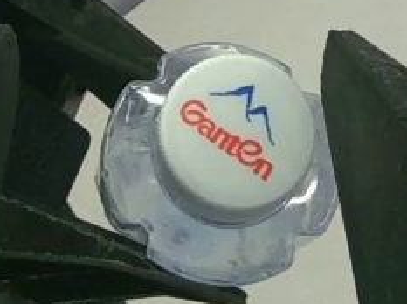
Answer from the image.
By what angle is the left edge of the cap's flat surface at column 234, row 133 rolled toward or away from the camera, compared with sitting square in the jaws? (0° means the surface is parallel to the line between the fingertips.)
1 deg toward.
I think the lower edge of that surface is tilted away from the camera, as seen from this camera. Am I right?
No.
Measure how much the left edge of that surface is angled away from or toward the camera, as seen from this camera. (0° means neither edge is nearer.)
5 deg toward.
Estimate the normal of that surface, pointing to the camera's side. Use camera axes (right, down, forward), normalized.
(0.05, -0.12, -0.99)
